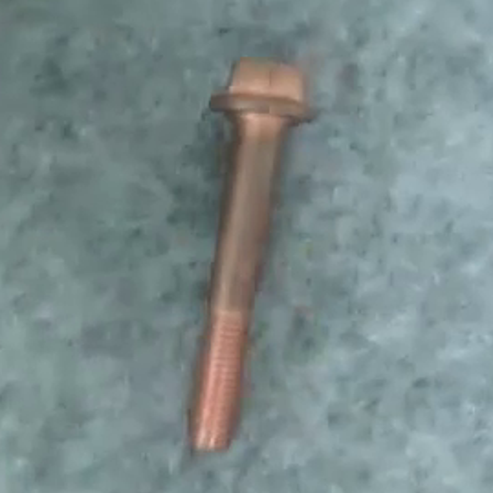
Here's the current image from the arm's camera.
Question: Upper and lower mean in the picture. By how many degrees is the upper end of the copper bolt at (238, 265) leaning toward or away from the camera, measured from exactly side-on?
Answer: 5° toward

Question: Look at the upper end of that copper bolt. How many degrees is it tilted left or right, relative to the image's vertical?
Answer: 9° right

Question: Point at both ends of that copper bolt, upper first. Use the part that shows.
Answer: (270, 60) and (209, 452)

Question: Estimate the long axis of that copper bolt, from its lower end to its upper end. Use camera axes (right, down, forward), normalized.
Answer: [0.15, -0.99, -0.05]

